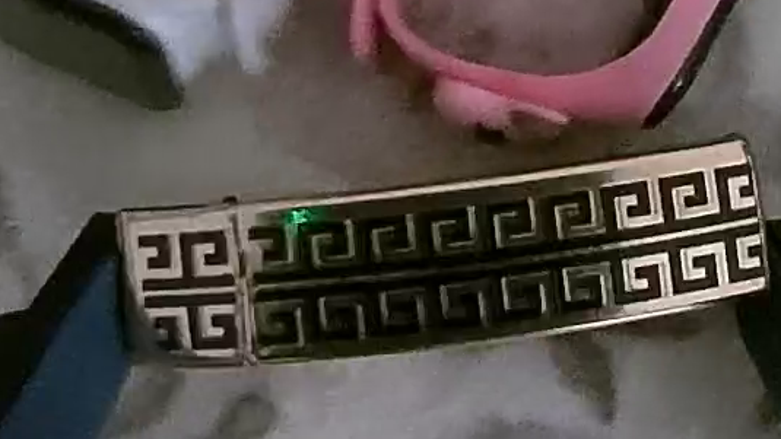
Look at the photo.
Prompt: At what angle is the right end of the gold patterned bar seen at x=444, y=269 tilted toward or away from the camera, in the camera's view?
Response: 0°

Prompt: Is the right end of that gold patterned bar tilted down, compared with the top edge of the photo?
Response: no

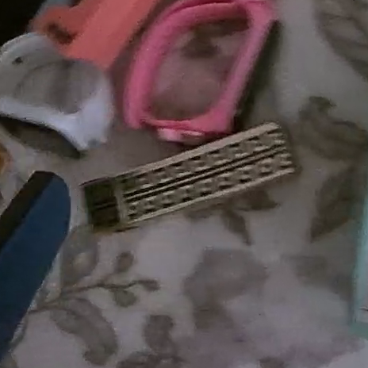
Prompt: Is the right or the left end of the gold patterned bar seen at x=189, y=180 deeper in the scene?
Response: left

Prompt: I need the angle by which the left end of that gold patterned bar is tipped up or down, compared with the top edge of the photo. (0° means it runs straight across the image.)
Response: 19° down

